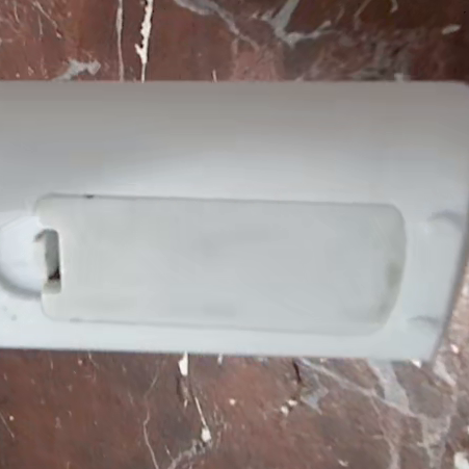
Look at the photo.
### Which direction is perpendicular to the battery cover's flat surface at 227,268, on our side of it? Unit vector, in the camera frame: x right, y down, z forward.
(0.01, 0.49, -0.87)

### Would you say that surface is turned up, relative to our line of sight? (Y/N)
N

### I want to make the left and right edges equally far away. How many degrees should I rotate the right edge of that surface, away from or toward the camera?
0 deg

